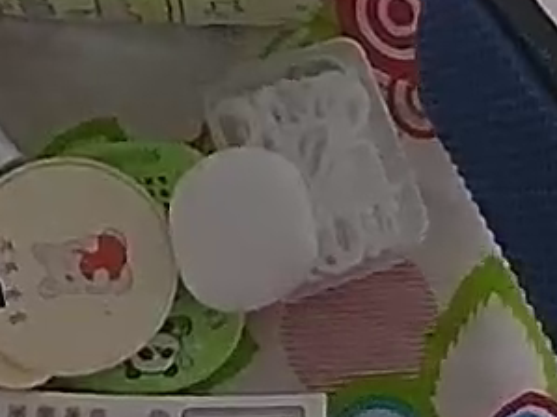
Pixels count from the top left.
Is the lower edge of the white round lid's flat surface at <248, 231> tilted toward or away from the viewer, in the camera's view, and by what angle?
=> 2 deg toward.
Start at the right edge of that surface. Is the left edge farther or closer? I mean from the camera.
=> Farther.
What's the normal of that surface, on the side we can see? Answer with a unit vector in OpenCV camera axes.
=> x=-0.14, y=-0.05, z=-0.99
